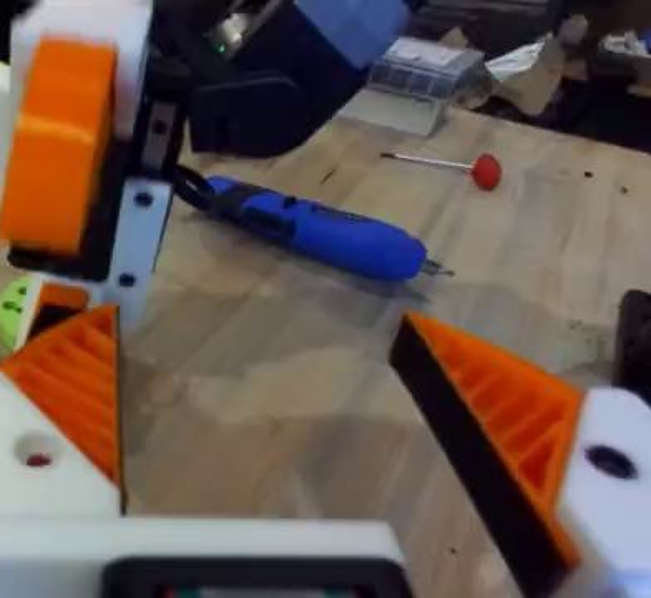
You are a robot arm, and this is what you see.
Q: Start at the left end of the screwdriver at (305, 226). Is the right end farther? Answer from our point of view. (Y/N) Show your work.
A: Ends: right (451, 277); left (173, 180)
Axis, left to right (right, down, forward): [0.90, 0.39, -0.20]
Result: N
